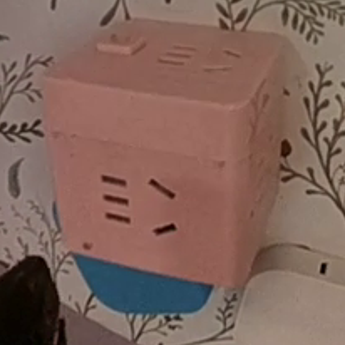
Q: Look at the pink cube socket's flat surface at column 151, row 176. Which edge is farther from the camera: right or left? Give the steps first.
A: Normal (right, down, forward): (-0.34, 0.50, -0.80)
Result: Left
